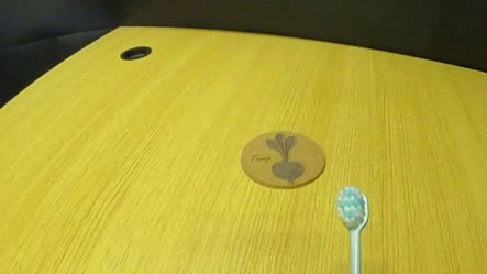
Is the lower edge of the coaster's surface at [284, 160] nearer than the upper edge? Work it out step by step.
Normal (right, down, forward): x=-0.06, y=-0.78, z=-0.62
Result: yep
